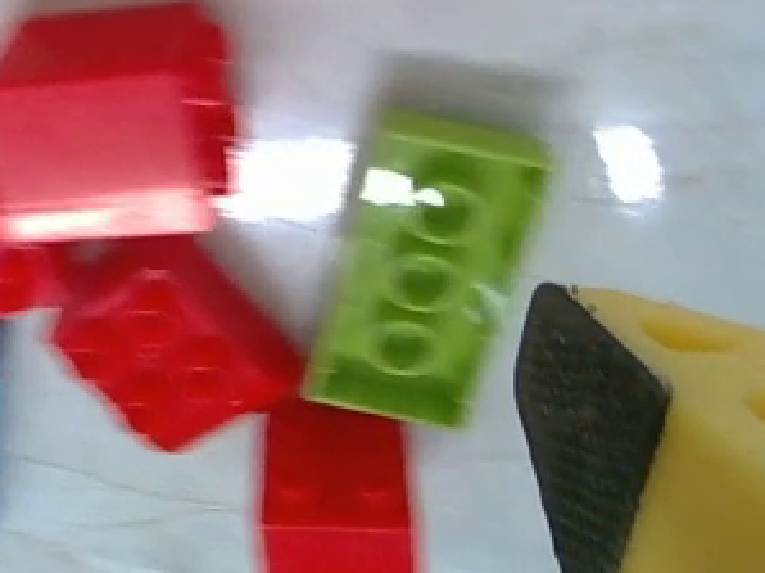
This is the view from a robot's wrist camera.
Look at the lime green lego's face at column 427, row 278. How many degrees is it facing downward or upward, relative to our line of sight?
36° downward.
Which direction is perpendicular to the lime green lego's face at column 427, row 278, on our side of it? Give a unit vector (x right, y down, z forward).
x=0.02, y=0.60, z=-0.80
